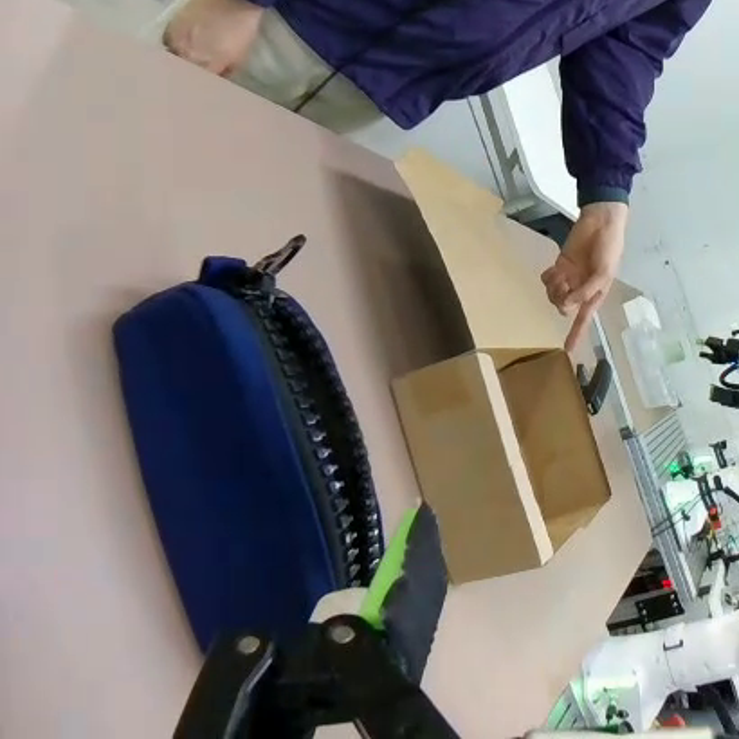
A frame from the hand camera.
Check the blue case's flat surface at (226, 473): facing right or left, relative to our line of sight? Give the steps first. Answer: Normal (right, down, forward): [-0.33, 0.02, -0.94]
Result: left
